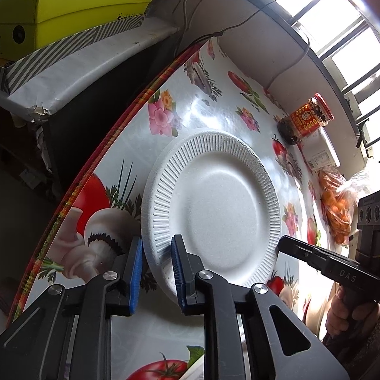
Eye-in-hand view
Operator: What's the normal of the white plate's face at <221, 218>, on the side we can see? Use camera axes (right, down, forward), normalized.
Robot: (0.56, -0.24, -0.79)
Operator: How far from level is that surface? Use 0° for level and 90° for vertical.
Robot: 5°
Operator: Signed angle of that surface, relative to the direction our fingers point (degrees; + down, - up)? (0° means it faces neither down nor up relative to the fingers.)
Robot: -29
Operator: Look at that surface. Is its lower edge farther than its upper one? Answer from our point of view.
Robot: no
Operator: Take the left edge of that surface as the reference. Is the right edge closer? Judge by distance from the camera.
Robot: no
